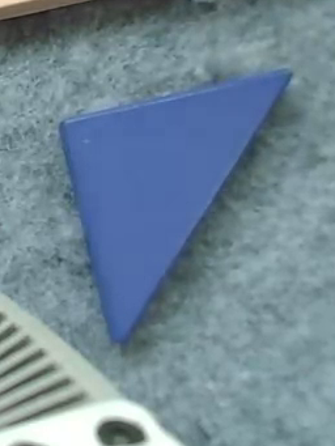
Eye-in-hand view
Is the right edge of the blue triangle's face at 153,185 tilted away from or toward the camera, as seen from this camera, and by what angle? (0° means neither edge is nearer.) 11 degrees away
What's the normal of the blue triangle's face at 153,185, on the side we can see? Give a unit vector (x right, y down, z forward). x=0.22, y=0.04, z=-0.98
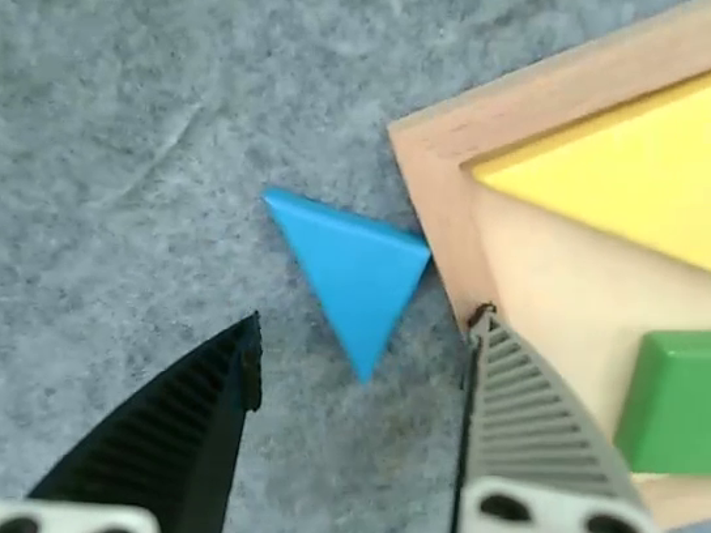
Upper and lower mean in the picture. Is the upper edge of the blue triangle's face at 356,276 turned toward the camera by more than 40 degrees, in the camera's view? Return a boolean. false
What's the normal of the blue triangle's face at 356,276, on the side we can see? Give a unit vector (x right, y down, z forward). x=0.03, y=0.43, z=-0.90
